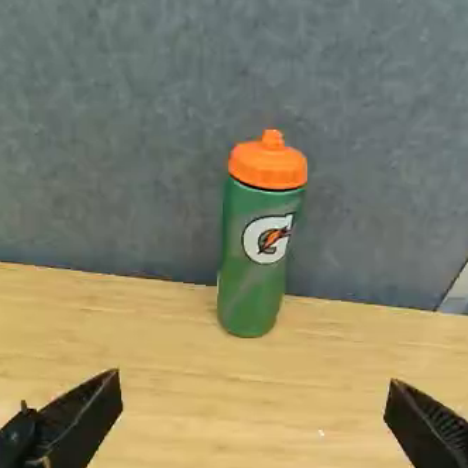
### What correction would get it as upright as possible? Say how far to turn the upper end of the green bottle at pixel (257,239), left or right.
Turn it right by 1°.

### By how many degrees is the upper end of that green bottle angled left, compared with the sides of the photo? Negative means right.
-7

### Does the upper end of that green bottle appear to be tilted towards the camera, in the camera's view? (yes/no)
Yes.

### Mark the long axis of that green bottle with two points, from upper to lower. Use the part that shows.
(270,129) and (245,336)

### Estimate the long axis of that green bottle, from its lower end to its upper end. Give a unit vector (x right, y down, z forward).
x=0.07, y=-0.87, z=-0.49

